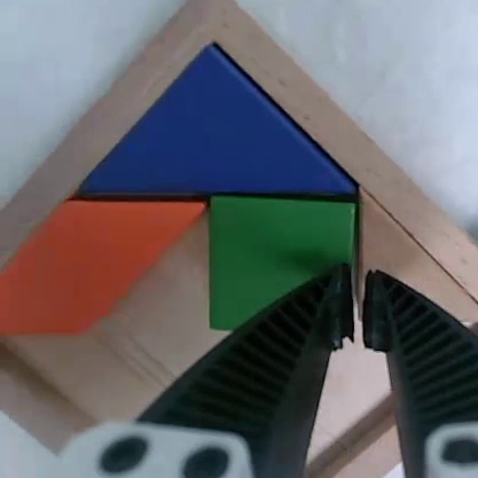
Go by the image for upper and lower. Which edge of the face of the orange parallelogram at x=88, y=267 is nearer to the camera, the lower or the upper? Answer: Upper
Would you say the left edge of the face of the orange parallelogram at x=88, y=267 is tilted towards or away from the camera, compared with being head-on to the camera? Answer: Away
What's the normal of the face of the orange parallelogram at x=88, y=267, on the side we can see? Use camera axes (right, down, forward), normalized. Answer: x=-0.16, y=0.34, z=-0.93
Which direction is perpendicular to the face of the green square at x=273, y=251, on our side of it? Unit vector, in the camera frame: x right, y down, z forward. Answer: x=-0.22, y=0.26, z=-0.94
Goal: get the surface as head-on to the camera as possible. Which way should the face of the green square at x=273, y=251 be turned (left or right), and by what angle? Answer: Turn it right by 10°
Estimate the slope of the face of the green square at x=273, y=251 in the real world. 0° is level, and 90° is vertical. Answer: 1°
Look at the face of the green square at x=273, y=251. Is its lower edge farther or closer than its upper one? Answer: Farther
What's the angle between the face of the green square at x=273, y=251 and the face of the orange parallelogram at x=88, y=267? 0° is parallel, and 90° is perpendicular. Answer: 6°
